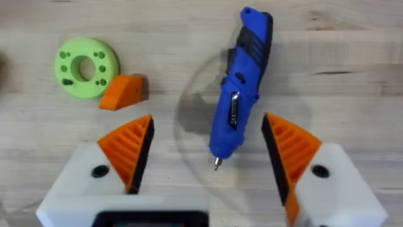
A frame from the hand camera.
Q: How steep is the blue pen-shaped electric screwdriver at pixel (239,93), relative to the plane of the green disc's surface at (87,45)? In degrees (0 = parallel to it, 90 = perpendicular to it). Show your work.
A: Ends: upper (264,10); lower (215,170)
Axis, lower to upper (right, down, forward): (0.27, -0.95, -0.13)
Other normal: (-0.08, 0.17, -0.98)
Result: 3 deg
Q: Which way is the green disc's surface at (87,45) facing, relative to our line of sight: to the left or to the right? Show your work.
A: Normal (right, down, forward): (-0.08, 0.17, -0.98)
Result: left
